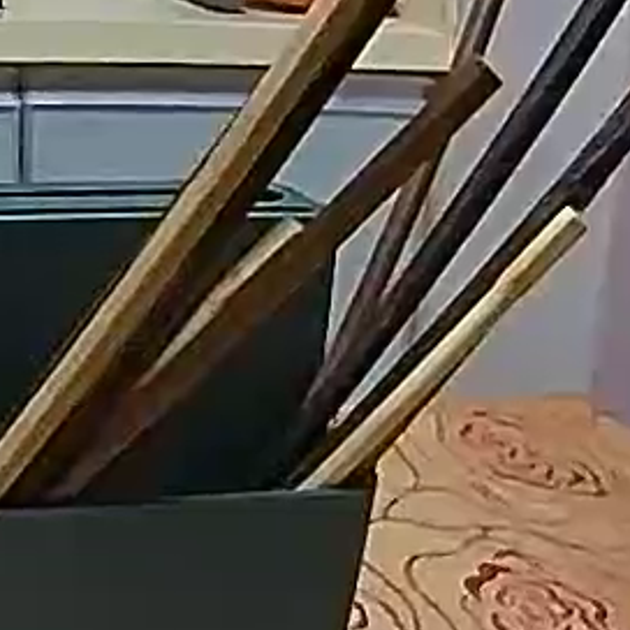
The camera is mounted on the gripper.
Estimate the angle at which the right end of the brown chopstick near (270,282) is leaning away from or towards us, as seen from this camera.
12 degrees towards
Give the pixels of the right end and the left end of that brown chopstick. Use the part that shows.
(487,70) and (43,489)
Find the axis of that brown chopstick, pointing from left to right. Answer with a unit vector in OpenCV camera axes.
(0.74, -0.65, -0.19)
